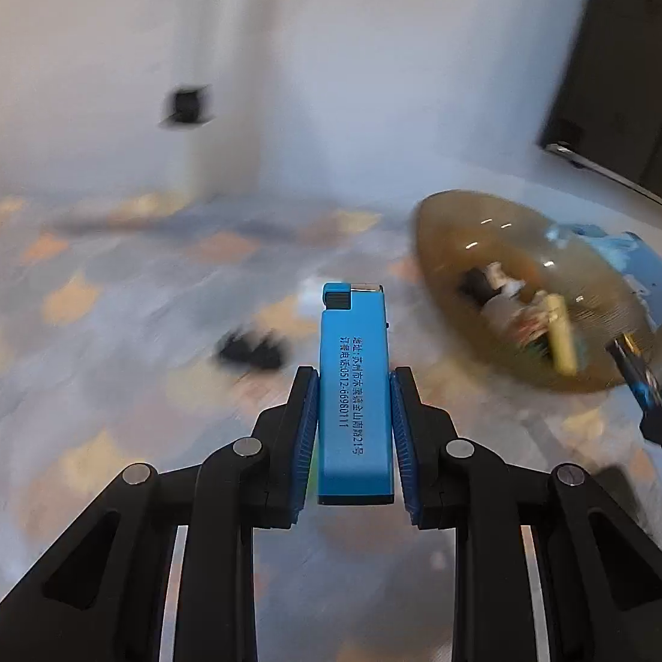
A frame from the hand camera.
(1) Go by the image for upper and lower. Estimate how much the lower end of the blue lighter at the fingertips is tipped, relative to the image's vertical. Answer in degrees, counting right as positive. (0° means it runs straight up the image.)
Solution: 1
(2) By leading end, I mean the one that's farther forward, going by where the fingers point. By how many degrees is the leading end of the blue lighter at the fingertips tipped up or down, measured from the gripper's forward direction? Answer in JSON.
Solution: {"direction": "up", "degrees": 40}
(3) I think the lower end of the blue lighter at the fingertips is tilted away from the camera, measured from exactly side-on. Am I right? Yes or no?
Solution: No.
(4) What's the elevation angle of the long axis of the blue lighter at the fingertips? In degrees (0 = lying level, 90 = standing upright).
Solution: 14°.
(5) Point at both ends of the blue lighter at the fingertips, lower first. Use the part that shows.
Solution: <355, 505> and <352, 281>
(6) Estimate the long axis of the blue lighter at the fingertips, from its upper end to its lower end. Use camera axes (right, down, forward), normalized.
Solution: (-0.02, 0.89, -0.46)
